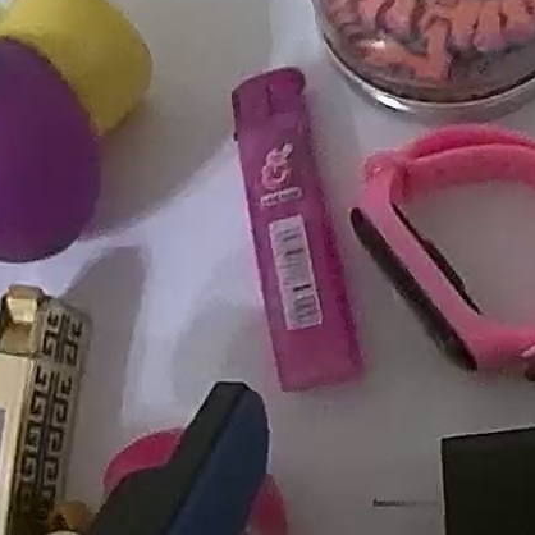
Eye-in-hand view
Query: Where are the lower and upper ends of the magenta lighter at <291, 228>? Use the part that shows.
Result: <324, 385> and <263, 70>
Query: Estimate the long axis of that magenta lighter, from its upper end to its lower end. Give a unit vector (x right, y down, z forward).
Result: x=0.17, y=0.92, z=-0.36
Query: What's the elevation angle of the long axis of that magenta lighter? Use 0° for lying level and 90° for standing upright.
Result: 0°.
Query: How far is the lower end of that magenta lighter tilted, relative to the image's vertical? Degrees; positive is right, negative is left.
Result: 11
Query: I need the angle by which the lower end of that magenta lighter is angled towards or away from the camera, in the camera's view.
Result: 24° towards.
